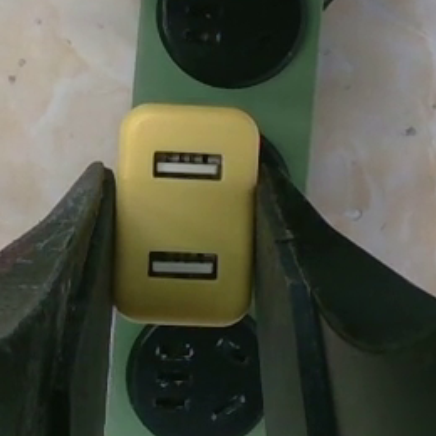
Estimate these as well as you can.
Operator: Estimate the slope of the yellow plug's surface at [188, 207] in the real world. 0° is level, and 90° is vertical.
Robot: 4°
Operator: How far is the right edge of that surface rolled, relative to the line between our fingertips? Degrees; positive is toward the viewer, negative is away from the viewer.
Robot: -2
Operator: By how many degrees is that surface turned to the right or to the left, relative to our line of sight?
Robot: 1° right
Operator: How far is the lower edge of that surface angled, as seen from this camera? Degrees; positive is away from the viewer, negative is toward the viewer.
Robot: 8
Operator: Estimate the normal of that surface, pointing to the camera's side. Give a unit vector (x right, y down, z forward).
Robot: [0.05, 0.16, -0.99]
